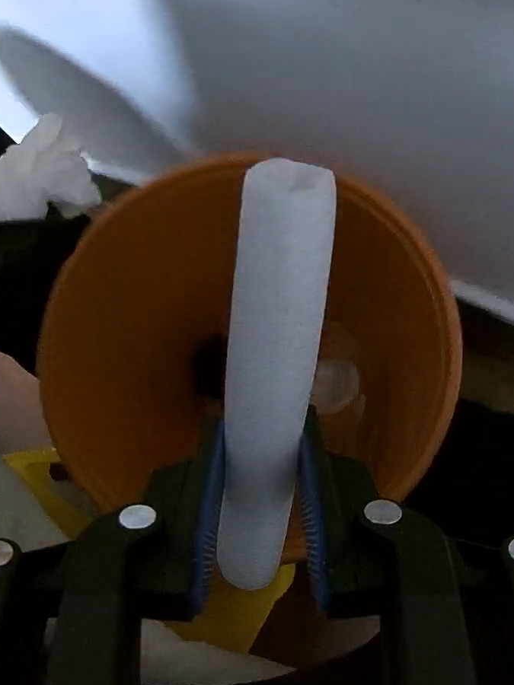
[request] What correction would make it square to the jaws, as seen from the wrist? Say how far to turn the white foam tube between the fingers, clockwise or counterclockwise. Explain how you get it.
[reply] Ends: lower column 240, row 588; upper column 297, row 161
Axis, upper to lower (right, down, forward): x=-0.11, y=0.91, z=0.40
Fingers: x=0.01, y=-0.32, z=0.95
Result: turn it counterclockwise by 6°
